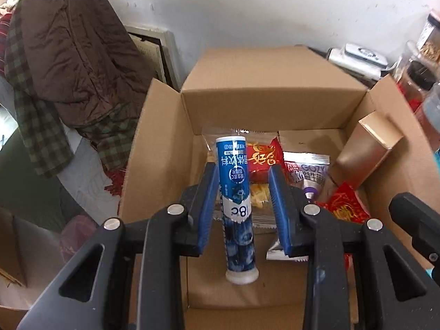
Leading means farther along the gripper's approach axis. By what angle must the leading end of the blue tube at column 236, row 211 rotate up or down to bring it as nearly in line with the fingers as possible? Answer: turn it down by 61°
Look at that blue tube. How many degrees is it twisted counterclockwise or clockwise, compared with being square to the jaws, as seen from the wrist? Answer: counterclockwise by 4°
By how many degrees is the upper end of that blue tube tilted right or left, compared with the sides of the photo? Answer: left by 4°
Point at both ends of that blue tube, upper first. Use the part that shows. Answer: column 231, row 136 and column 242, row 285
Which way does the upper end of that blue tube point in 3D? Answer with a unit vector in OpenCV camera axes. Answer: x=-0.05, y=-1.00, z=0.01
